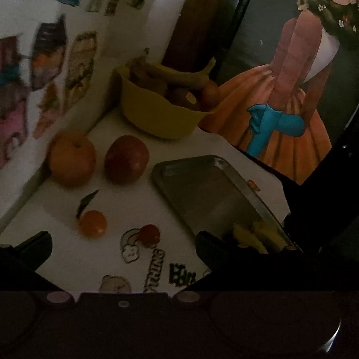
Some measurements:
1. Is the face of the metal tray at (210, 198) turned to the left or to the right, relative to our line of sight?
right
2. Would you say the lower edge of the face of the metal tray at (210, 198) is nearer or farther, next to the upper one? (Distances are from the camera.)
nearer
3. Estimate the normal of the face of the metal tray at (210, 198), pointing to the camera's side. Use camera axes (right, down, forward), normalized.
(0.42, -0.69, -0.59)
